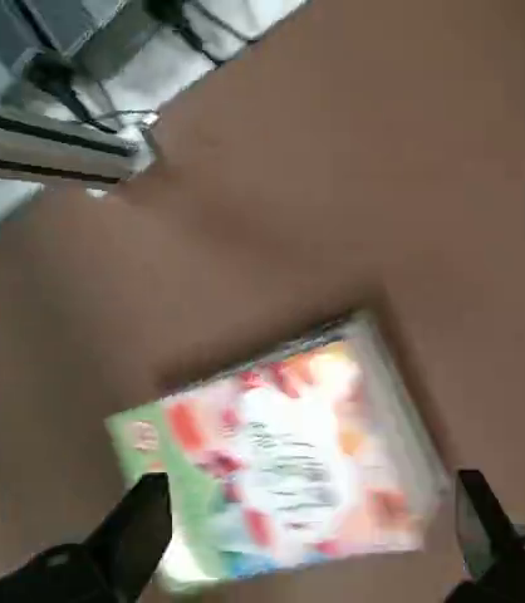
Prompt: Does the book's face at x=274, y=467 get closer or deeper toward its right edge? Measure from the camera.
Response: Closer.

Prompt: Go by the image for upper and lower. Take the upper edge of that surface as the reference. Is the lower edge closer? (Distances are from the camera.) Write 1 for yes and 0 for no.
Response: 0

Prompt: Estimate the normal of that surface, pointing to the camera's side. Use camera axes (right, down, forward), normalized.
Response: x=-0.41, y=0.11, z=-0.91

